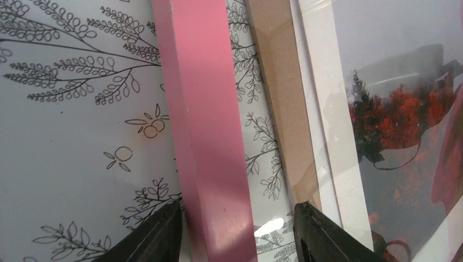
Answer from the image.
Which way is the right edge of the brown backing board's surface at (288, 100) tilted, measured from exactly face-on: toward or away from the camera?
away
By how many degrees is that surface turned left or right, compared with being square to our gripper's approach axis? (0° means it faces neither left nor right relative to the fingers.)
right by 30°
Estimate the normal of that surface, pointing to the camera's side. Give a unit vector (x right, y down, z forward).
[0.45, 0.05, -0.89]
